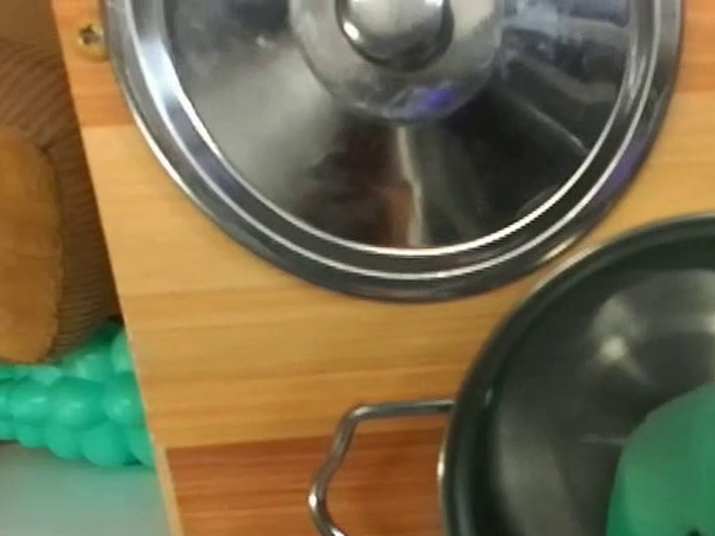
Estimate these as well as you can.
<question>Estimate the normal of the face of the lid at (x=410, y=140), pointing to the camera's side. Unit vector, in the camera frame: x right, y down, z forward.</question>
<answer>x=-0.18, y=0.15, z=-0.97</answer>
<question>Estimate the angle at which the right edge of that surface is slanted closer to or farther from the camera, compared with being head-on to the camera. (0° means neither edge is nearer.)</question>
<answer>8° closer</answer>
